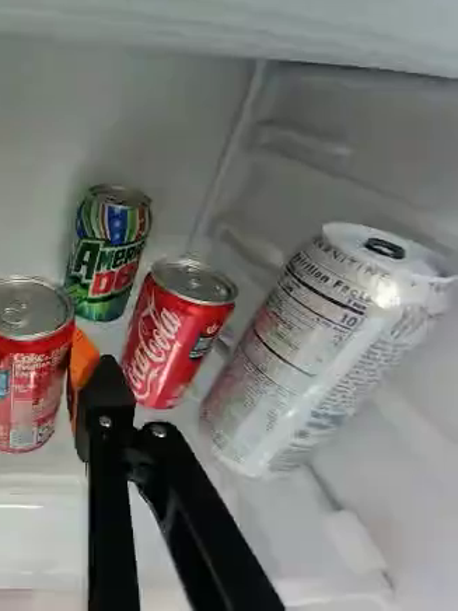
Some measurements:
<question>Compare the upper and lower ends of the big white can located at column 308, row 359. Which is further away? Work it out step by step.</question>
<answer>Ends: upper column 393, row 233; lower column 231, row 468
Axis, lower to upper (right, down, forward): (0.36, -0.83, -0.43)
Result: lower</answer>
